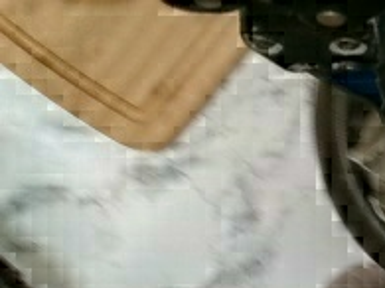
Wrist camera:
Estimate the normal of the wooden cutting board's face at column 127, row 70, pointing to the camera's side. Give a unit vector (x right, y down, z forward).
[-0.35, 0.00, -0.94]
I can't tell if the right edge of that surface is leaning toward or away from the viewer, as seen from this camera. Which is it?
toward
